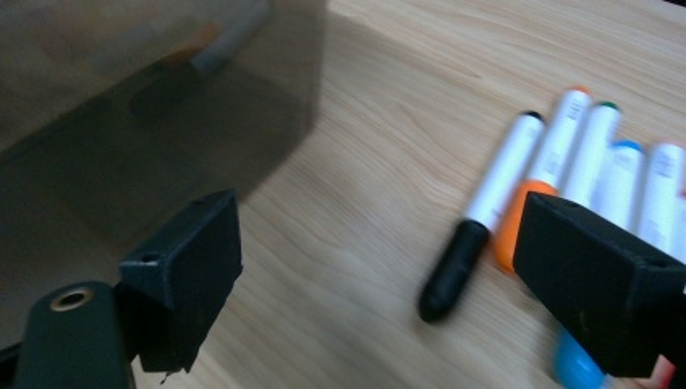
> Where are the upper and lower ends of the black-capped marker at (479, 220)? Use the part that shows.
(535, 112) and (426, 321)
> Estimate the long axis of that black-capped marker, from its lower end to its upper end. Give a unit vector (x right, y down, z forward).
x=0.56, y=-0.68, z=0.48
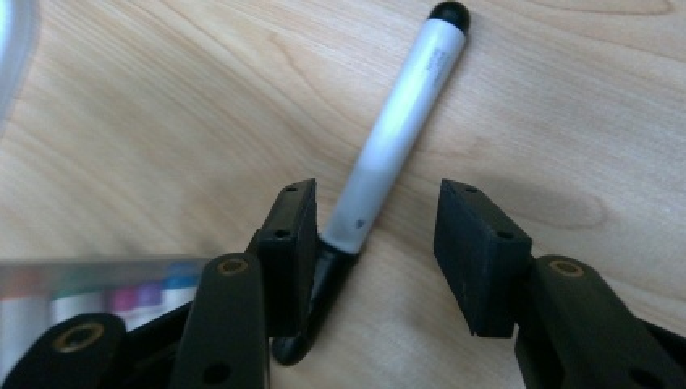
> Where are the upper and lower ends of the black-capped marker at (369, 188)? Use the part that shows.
(455, 1) and (287, 366)
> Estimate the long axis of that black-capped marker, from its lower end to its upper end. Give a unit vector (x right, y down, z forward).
x=0.41, y=-0.91, z=-0.07
